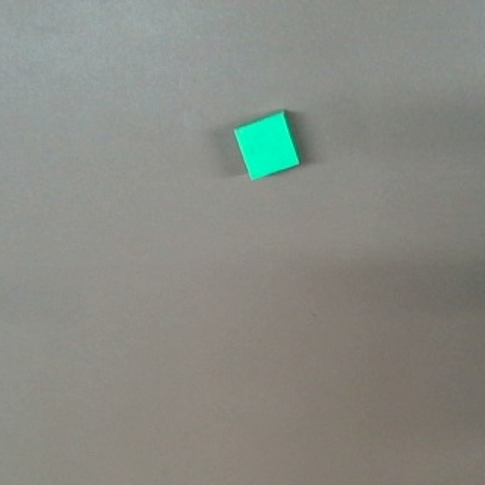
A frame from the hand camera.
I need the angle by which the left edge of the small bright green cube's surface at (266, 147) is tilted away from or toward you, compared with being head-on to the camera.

4° away

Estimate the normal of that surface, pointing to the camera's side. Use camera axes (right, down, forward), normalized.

x=-0.10, y=0.23, z=-0.97

